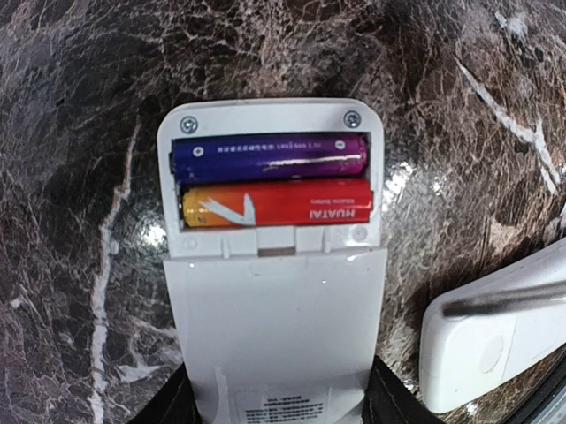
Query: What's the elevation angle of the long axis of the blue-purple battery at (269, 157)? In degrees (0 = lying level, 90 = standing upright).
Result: 1°
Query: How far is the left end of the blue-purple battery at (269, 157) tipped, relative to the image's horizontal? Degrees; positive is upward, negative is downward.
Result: -3
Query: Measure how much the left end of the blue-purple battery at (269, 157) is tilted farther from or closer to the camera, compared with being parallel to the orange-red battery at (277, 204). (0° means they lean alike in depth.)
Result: 2° closer
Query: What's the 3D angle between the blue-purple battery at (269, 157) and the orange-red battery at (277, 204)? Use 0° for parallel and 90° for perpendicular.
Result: 2°
